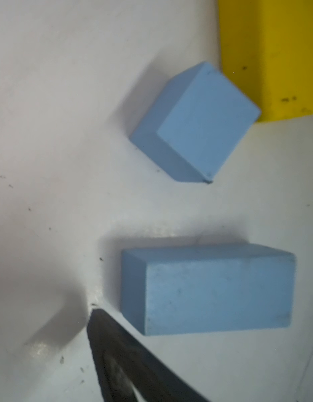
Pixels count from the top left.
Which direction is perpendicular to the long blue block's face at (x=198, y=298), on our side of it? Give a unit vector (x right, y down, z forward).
(0.63, 0.10, -0.77)

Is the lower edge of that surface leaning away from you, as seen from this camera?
yes

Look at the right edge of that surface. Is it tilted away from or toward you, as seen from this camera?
away

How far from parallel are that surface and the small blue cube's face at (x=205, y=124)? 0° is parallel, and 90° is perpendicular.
1°

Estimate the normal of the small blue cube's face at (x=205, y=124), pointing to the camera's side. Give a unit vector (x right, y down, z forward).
(0.63, 0.10, -0.77)

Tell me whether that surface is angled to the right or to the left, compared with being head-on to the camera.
right

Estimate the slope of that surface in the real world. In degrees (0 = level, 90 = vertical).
2°

